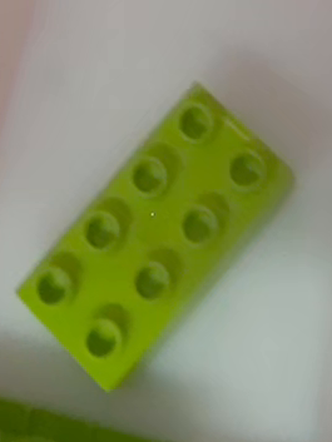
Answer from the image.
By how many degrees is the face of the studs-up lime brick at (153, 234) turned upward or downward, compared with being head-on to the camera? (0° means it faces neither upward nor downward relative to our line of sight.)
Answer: up by 7 deg
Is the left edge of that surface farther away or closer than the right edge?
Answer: farther away
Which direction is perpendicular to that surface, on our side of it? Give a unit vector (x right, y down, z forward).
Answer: [-0.18, -0.14, -0.97]
